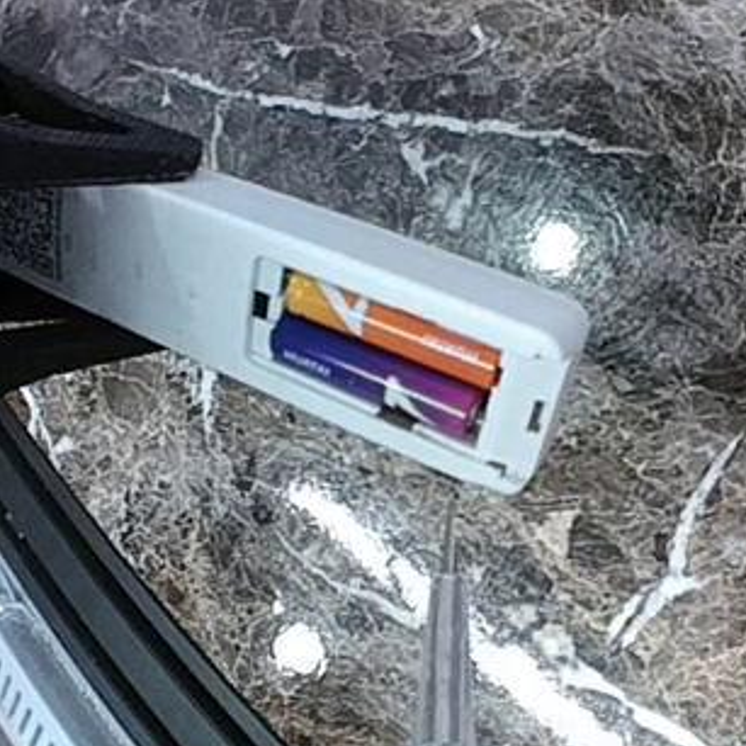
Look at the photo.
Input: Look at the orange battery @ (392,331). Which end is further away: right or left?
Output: left
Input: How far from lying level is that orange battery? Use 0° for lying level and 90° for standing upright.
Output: 14°
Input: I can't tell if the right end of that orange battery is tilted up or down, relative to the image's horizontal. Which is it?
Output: down
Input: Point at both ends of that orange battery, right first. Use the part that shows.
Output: (500,372) and (284,289)
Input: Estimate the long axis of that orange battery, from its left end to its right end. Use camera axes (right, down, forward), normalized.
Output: x=0.88, y=0.35, z=-0.31
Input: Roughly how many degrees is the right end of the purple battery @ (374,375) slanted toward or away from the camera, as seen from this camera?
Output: 18° toward
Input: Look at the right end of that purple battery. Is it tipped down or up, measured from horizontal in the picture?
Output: down
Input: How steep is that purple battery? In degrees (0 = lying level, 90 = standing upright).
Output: 14°
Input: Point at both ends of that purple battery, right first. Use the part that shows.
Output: (476,417) and (272,332)
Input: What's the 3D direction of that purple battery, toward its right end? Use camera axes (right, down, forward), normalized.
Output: x=0.88, y=0.37, z=-0.31
